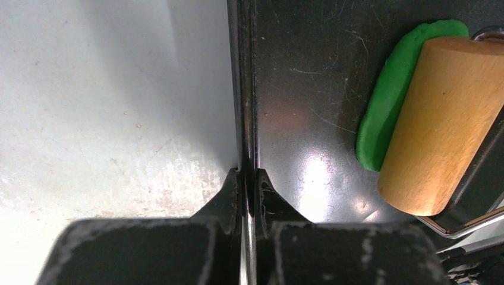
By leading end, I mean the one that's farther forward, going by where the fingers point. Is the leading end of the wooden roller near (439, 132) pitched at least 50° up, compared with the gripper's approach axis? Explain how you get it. Ends: upper (477, 37); lower (407, 213)
Axis, lower to upper (right, down, forward): (0.01, -0.88, -0.47)
Fingers: (0.00, -0.77, 0.64)
Result: Yes
